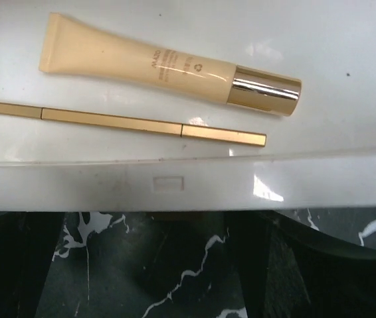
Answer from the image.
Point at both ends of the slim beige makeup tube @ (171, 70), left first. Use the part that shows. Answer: (42, 37) and (297, 102)
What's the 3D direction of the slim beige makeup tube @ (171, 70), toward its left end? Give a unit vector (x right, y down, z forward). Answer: [-0.96, -0.29, 0.06]
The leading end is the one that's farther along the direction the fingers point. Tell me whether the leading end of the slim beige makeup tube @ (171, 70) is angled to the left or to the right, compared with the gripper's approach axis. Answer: left
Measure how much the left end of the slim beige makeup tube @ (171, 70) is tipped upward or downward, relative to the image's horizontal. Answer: up by 14 degrees
